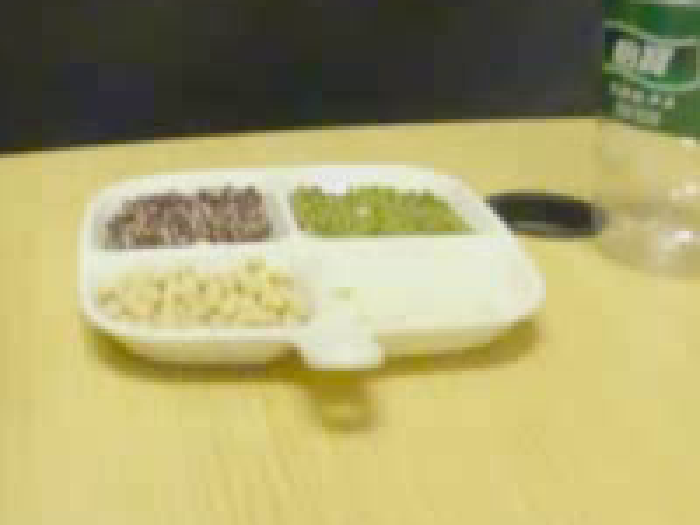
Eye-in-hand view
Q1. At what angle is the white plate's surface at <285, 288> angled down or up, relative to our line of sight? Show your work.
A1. Normal (right, down, forward): [0.04, -0.89, -0.46]
Result: 61 deg up

